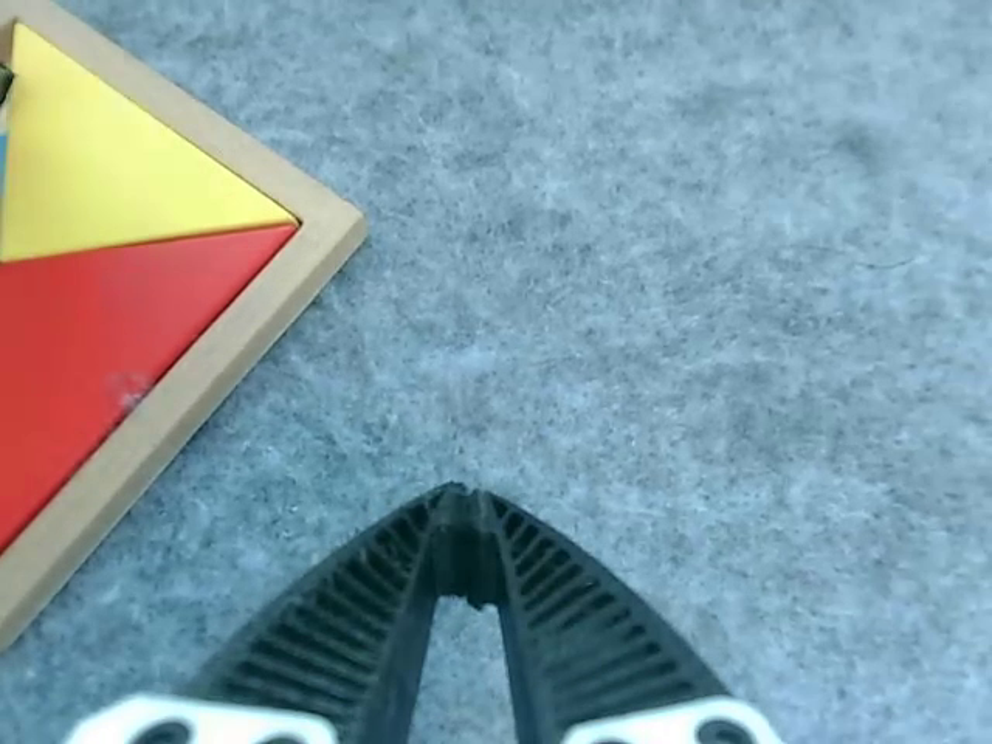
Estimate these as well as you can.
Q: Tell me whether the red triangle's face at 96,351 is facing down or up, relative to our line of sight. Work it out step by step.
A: Normal (right, down, forward): x=-0.03, y=-0.30, z=-0.95
Result: up
